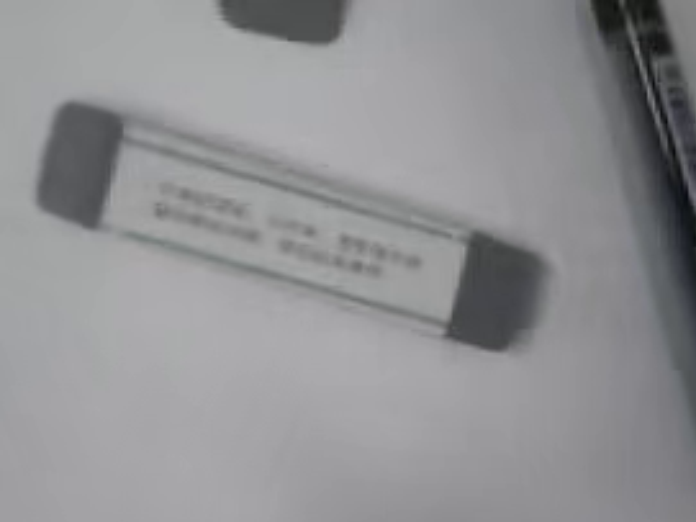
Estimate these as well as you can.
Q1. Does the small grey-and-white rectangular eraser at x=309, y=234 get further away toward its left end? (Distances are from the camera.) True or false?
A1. true

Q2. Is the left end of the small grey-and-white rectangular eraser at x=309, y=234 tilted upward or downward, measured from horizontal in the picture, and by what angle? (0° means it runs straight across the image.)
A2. 19 degrees up

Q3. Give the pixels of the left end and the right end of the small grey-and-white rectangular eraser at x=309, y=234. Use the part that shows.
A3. x=48, y=145 and x=533, y=311

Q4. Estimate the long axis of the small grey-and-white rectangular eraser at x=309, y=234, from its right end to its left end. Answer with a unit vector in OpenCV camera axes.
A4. (-0.94, -0.30, 0.16)

